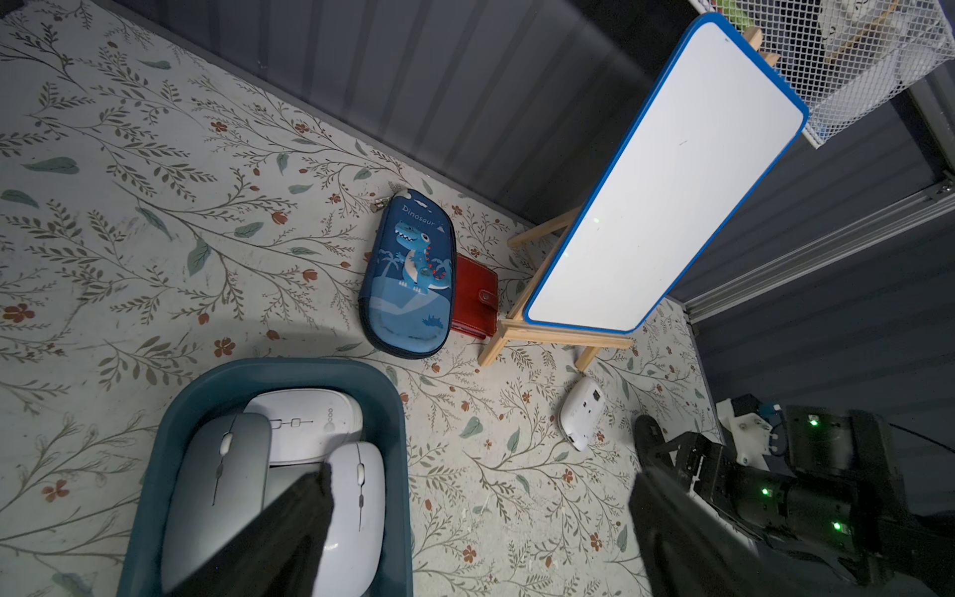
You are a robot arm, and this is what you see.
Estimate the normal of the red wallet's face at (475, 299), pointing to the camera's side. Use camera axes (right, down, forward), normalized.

x=0.54, y=-0.43, z=-0.73

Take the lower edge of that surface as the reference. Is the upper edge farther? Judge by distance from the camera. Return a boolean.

True

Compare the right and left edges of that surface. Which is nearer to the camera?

Left

